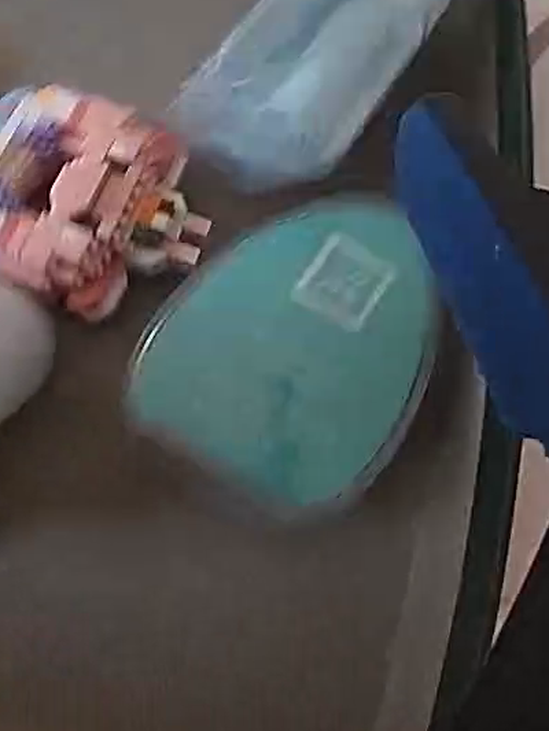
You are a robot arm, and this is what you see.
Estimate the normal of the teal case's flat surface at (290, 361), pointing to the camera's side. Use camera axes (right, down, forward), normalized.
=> [0.09, -0.24, -0.97]
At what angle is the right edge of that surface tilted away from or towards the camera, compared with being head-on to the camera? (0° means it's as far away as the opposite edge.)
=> 6° away
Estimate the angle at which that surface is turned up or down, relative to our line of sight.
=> 14° up
